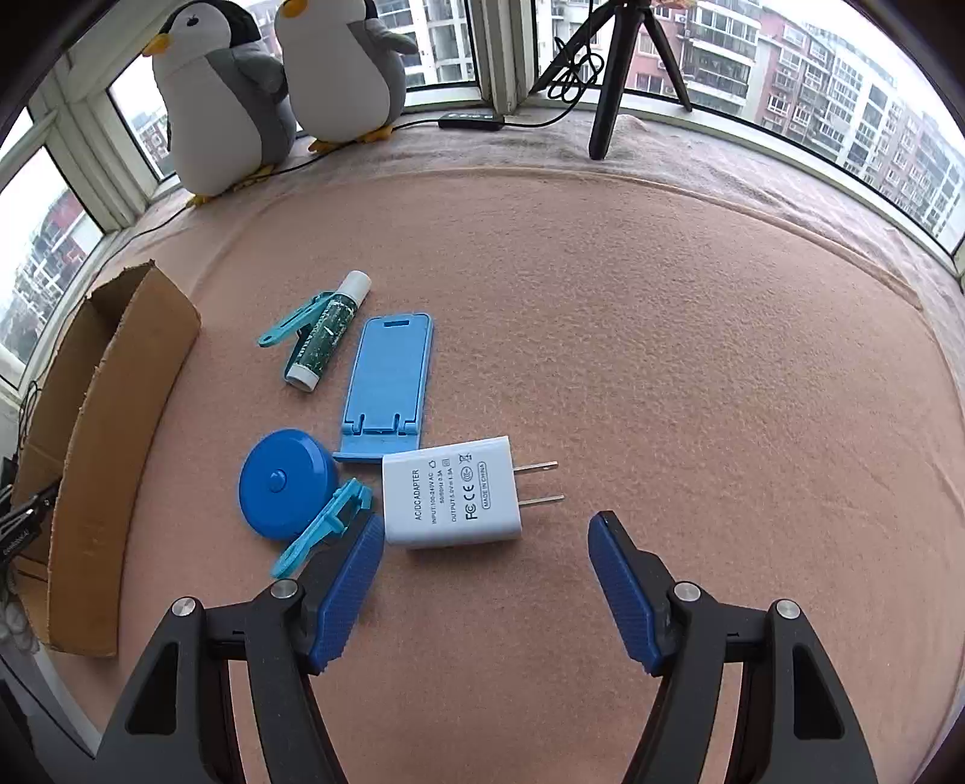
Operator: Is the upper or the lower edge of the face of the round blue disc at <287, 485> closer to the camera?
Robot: Lower
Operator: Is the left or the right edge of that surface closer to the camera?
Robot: Right
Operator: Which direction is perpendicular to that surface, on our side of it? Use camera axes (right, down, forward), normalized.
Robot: (-0.07, -0.46, -0.89)
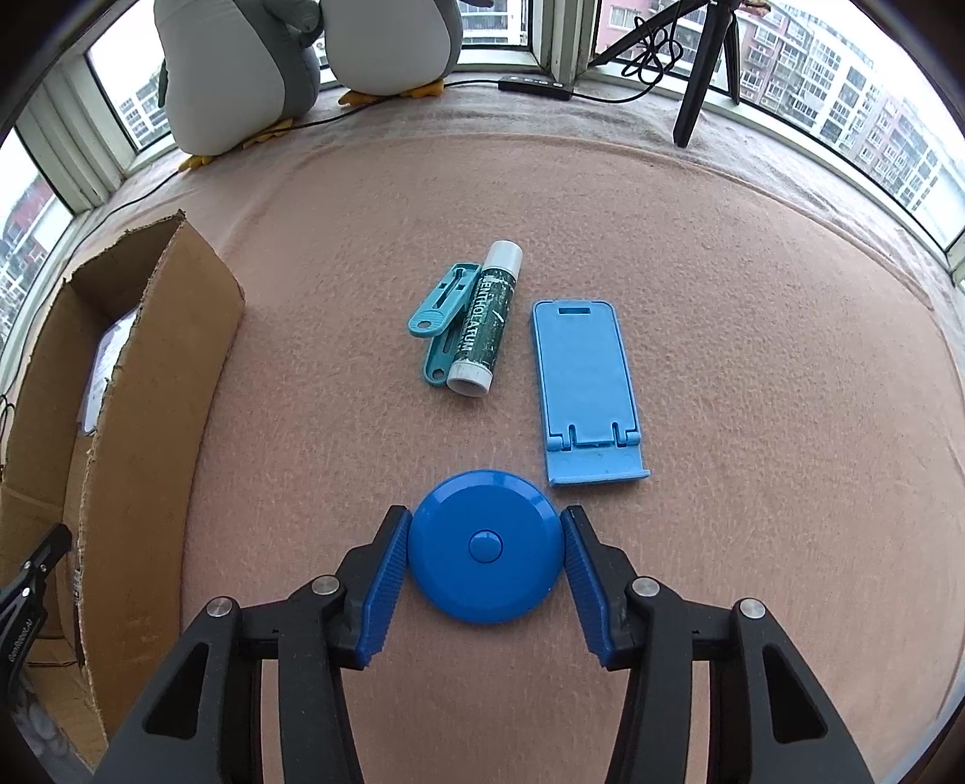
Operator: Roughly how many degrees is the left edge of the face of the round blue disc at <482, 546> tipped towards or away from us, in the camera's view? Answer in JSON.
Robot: {"direction": "none", "degrees": 0}
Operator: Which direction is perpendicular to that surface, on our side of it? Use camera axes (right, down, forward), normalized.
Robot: (0.00, -0.34, -0.94)
